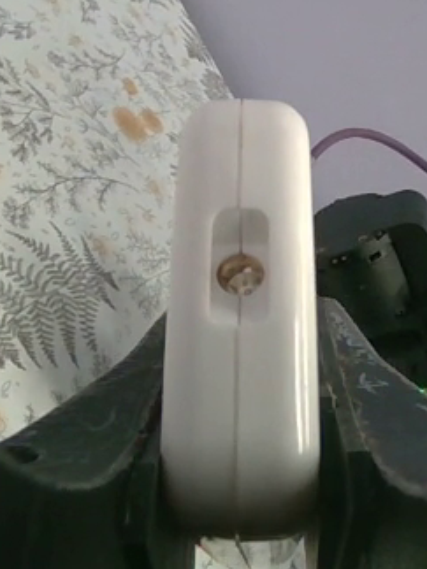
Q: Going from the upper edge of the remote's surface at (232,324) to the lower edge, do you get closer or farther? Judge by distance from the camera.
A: Closer
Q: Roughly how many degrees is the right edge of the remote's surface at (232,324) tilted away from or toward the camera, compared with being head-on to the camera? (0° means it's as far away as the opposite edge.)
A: 1° toward
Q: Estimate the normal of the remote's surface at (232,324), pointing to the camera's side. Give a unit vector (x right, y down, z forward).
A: x=-0.04, y=-0.20, z=-0.98
